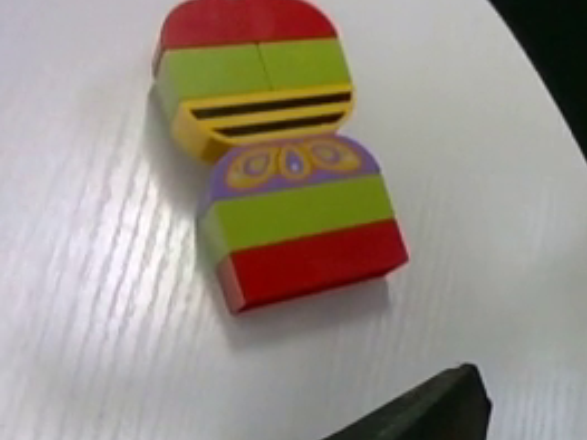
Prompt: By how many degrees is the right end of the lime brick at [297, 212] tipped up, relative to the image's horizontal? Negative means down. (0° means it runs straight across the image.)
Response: 12

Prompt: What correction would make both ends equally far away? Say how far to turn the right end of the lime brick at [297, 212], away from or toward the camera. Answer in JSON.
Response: {"turn": "toward", "degrees": 15}

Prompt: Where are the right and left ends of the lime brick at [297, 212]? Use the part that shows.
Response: [388, 193] and [199, 233]

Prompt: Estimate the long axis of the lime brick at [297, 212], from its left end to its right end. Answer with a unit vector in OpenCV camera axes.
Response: [0.94, -0.24, 0.26]

